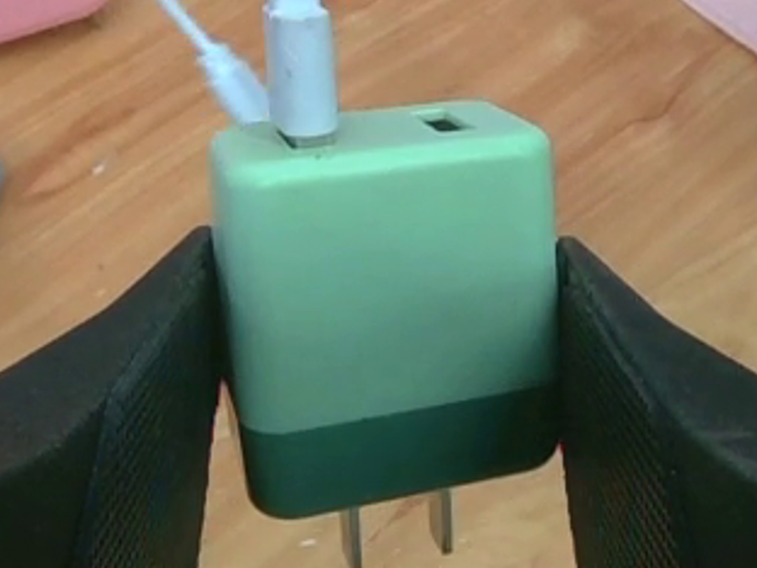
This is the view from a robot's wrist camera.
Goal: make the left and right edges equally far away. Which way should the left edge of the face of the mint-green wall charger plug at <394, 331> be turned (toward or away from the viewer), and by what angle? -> Turn it away from the viewer by 11 deg
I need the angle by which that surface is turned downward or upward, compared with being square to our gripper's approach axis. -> Up by 40 deg
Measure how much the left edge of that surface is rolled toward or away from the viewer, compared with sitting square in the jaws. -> Toward by 11 deg
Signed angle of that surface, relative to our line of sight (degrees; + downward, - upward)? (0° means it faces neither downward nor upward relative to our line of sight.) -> 21
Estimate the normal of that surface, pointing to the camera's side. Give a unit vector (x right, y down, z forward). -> [0.16, 0.32, -0.93]
